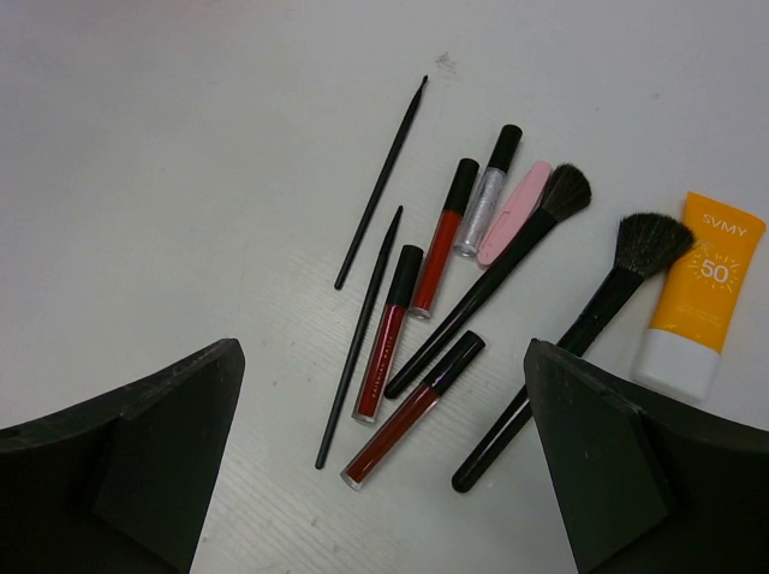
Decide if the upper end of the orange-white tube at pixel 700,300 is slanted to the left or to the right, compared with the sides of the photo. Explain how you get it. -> Ends: upper 738,200; lower 665,394
Result: Right
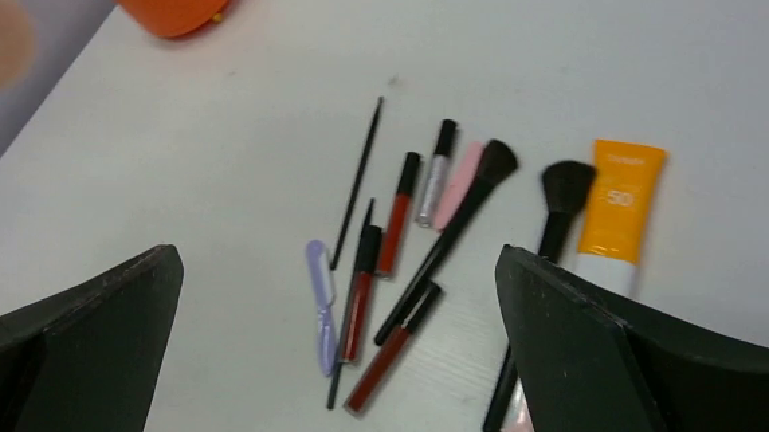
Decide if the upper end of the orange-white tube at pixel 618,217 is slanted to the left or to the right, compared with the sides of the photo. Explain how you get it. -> Ends: upper 634,144; lower 602,289
Result: Right
